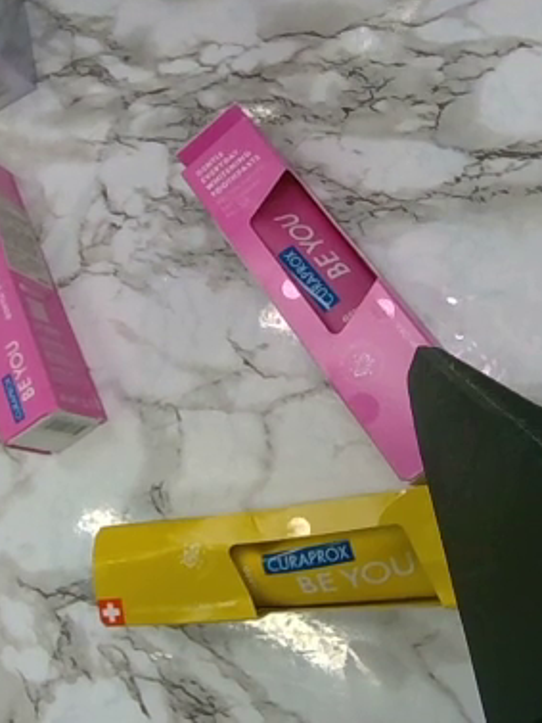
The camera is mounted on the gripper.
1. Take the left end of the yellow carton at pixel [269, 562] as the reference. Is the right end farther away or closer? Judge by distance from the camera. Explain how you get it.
Ends: right [445, 543]; left [94, 580]
Axis, left to right (right, down, forward): (0.96, -0.17, -0.22)
Result: closer
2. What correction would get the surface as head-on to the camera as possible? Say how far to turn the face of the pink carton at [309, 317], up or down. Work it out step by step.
Normal (right, down, forward): (-0.39, -0.18, -0.90)
Result: turn it down by 14 degrees
